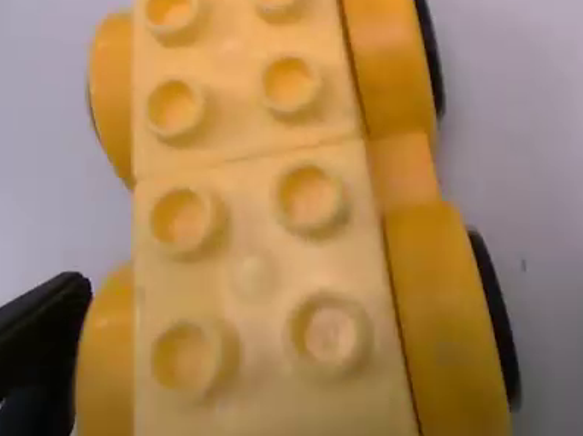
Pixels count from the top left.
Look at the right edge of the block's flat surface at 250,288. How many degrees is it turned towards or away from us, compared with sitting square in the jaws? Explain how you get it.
Normal (right, down, forward): x=-0.16, y=-0.21, z=-0.97
Line between the fingertips: x=0.99, y=0.01, z=-0.14
Result: towards us by 1 deg
